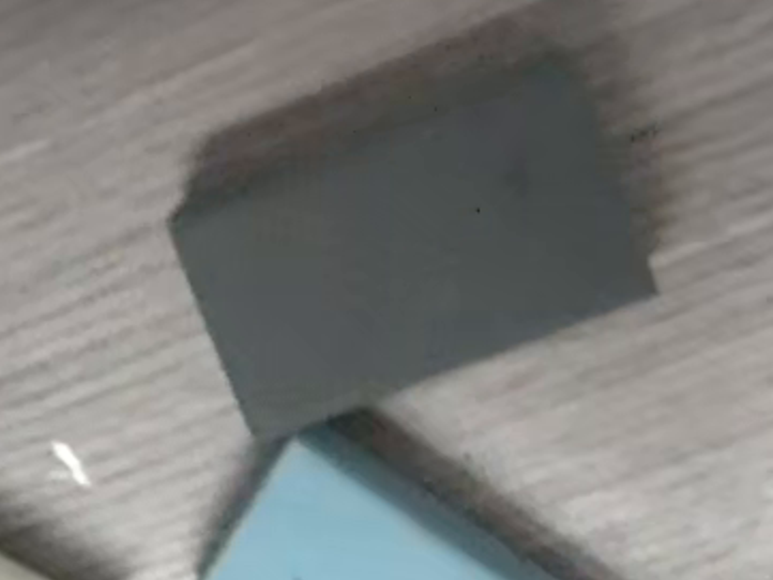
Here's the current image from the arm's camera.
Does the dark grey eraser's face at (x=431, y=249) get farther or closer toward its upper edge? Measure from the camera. Closer.
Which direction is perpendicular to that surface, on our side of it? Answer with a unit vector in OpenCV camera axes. x=-0.15, y=0.21, z=-0.97
